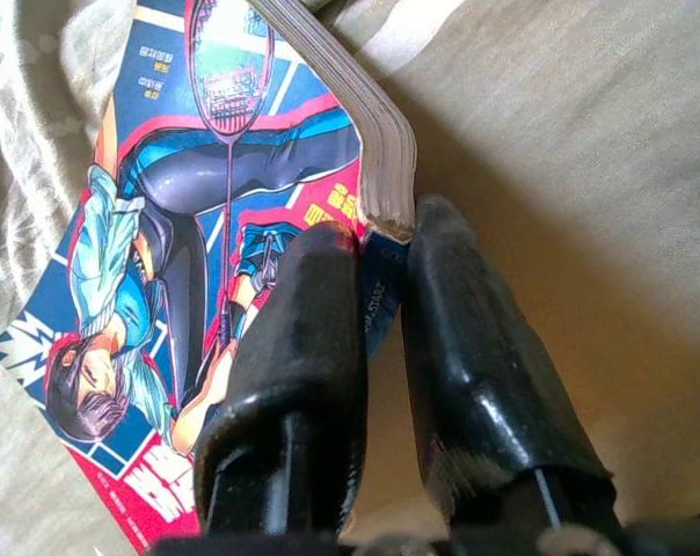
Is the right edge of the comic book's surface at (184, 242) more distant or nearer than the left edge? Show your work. Normal (right, down, forward): x=-0.57, y=0.08, z=-0.82
Result: Nearer.
